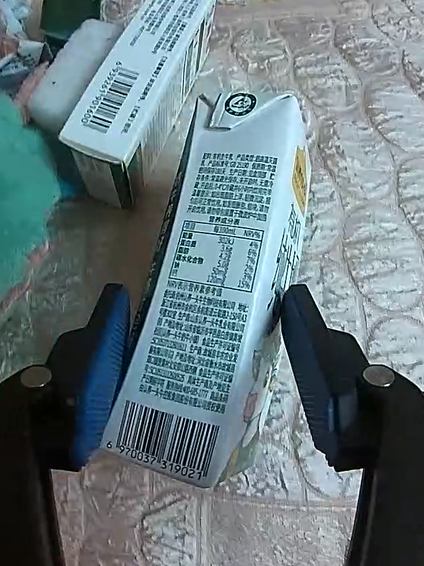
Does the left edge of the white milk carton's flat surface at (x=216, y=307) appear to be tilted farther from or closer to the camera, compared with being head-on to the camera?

Farther from the camera

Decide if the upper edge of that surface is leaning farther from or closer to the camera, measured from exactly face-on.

Farther from the camera

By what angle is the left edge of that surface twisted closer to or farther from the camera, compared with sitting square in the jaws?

14° farther from the camera

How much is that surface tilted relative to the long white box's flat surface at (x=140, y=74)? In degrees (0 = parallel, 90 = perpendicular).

20°

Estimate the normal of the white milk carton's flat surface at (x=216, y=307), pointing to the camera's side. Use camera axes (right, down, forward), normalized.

[-0.20, -0.25, -0.95]

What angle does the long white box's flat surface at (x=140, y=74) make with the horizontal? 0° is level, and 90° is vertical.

21°

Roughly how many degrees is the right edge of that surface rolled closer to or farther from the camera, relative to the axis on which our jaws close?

6° farther from the camera

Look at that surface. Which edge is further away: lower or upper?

The upper edge

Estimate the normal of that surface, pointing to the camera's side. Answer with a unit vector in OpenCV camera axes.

[0.13, -0.16, -0.98]

